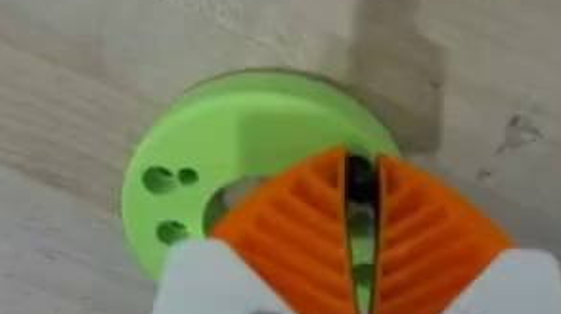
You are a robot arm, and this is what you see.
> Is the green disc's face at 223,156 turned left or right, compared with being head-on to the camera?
Left
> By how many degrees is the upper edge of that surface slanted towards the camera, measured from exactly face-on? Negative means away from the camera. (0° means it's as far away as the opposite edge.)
28
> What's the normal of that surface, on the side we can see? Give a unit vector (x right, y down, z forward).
x=-0.13, y=0.46, z=-0.88
